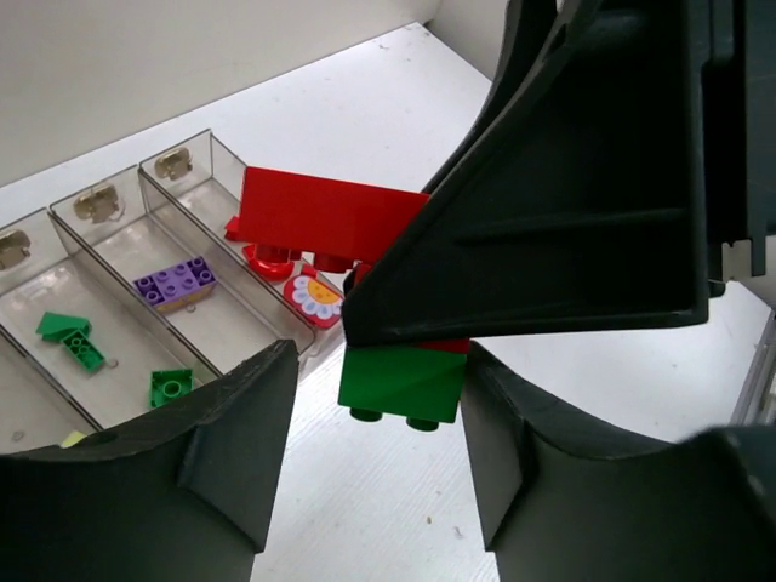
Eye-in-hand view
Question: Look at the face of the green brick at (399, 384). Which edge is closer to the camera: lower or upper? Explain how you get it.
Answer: Normal (right, down, forward): [-0.04, 0.11, -0.99]
Result: the upper edge

